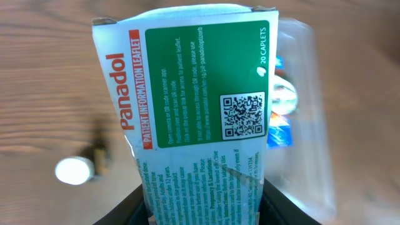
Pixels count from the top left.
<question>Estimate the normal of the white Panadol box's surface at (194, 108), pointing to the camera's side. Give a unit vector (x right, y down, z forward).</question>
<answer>x=0.03, y=0.26, z=-0.97</answer>
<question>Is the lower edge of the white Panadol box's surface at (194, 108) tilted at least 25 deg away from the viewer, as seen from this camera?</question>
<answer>No</answer>
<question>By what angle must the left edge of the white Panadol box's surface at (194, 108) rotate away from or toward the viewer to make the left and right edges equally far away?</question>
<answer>0 deg</answer>
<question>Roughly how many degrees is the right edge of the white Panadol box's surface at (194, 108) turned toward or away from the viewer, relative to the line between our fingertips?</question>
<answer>Away by 2 deg</answer>
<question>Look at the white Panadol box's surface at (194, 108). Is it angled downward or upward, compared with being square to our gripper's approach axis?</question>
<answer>Up</answer>
